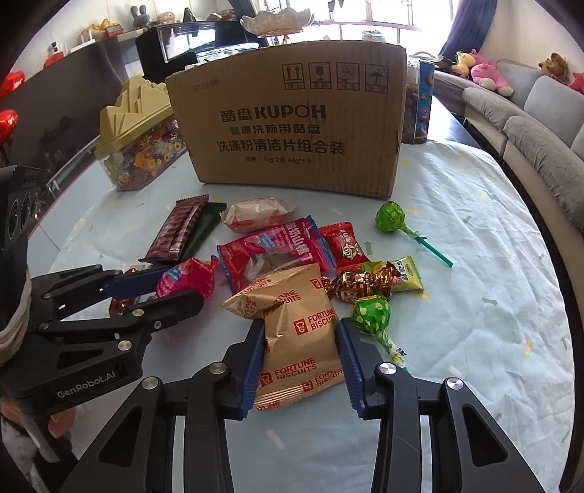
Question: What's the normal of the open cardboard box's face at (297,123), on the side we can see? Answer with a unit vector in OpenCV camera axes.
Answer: [-0.32, 0.75, -0.58]

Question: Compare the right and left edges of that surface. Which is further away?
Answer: left

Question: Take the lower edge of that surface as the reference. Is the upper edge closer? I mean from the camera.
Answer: yes

